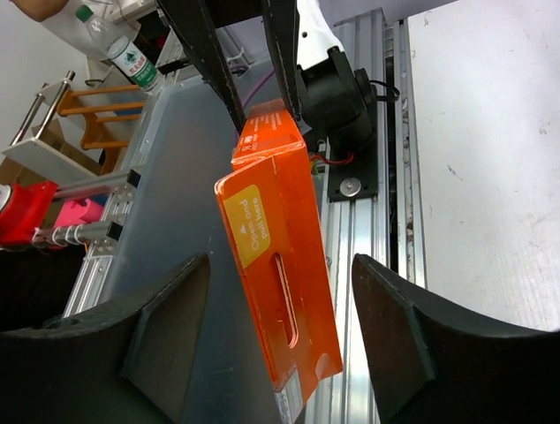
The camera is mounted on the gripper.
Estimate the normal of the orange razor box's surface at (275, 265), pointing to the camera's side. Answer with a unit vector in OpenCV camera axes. (0.78, 0.05, -0.62)
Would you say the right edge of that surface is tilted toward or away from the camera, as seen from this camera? away
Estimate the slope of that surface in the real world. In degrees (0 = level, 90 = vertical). 84 degrees
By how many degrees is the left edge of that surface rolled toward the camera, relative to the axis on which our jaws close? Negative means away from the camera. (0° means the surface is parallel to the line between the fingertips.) 51
